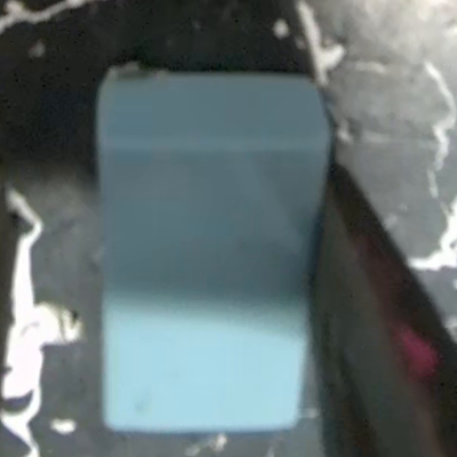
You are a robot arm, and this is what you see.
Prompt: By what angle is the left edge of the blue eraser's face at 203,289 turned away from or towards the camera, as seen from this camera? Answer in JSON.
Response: {"direction": "towards", "degrees": 3}

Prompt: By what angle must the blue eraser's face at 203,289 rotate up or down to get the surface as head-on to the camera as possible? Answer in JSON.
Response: {"turn": "up", "degrees": 50}

